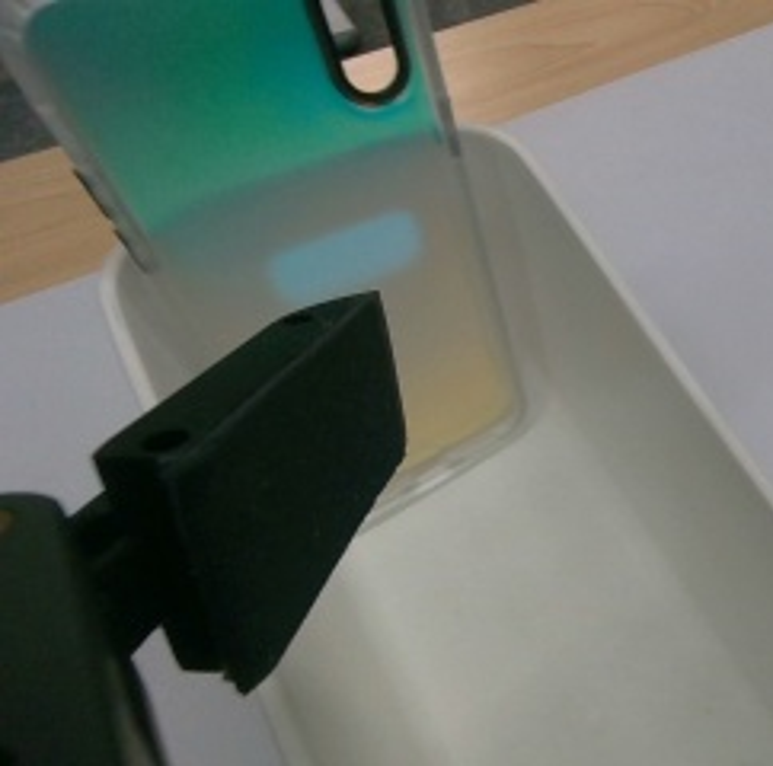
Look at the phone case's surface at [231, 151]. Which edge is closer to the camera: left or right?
left

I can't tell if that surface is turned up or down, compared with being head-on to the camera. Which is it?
down

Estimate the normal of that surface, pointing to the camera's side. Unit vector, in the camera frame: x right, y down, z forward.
x=0.39, y=0.64, z=-0.66

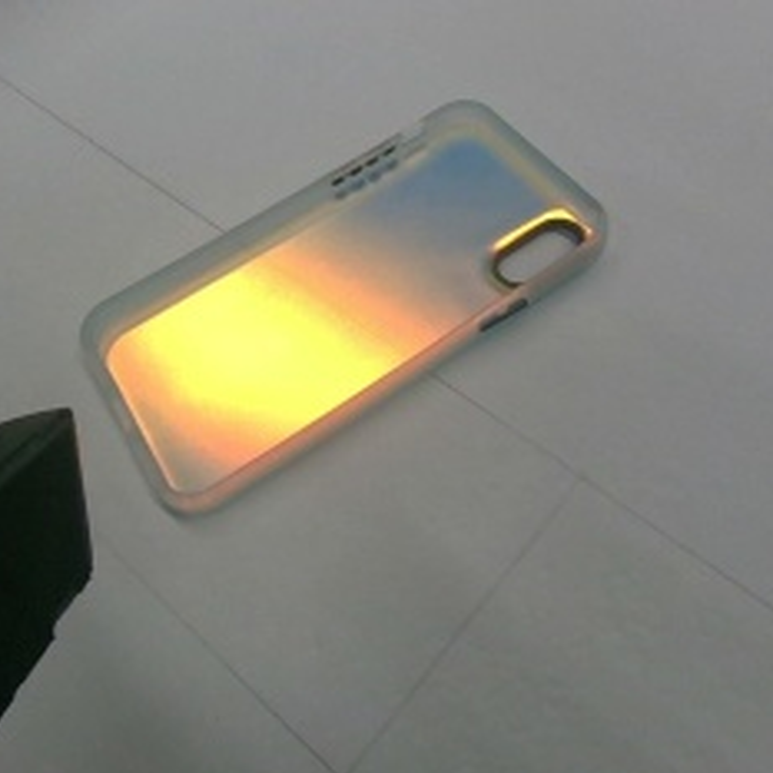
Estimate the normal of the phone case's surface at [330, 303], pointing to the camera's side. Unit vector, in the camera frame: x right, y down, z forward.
x=-0.11, y=-0.44, z=-0.89

